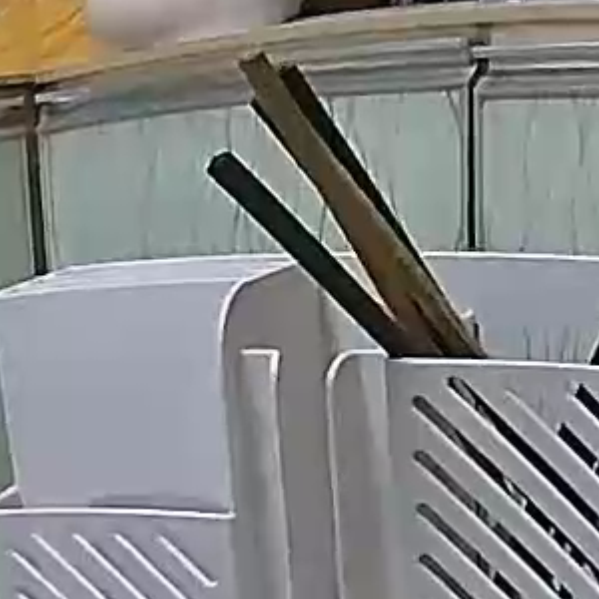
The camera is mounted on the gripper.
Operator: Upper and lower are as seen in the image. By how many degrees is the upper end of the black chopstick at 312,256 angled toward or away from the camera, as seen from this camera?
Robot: Toward the camera by 21 degrees.
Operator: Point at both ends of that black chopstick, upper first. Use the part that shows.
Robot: 213,155 and 411,360
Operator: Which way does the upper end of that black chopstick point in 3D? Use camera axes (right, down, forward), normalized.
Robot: [-0.64, -0.67, -0.36]
